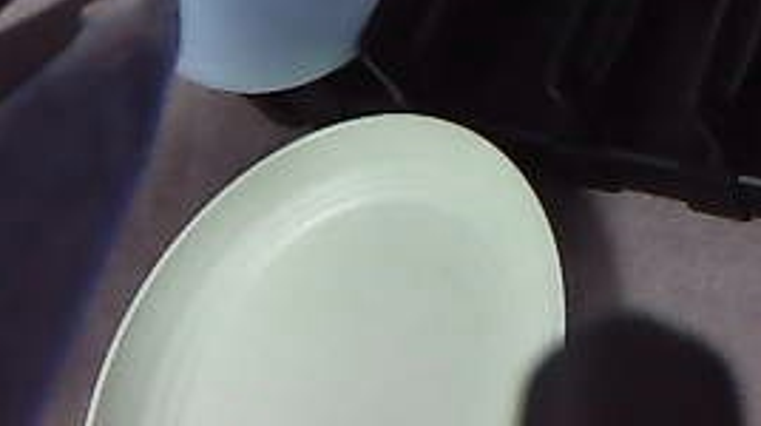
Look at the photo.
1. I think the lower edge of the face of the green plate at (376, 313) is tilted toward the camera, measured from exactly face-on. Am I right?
Yep
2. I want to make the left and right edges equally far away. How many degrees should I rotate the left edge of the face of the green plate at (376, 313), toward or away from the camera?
Turn it 33° toward the camera
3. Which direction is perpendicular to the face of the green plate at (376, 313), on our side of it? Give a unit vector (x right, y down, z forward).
[-0.50, -0.42, -0.76]
